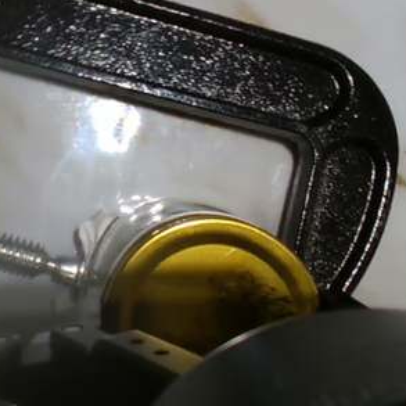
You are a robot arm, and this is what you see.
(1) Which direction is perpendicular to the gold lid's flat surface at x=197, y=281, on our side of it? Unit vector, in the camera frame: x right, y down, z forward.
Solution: (0.17, 0.14, -0.97)
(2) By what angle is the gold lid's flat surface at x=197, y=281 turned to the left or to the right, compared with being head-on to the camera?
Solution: Right by 9 degrees.
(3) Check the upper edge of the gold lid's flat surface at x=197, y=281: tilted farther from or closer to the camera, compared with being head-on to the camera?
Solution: Closer.
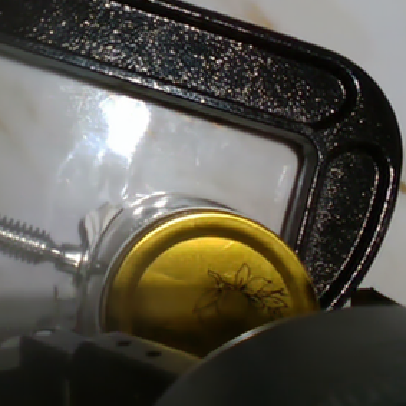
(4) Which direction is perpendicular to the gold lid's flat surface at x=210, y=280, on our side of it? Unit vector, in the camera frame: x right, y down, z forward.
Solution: (0.19, 0.05, -0.98)
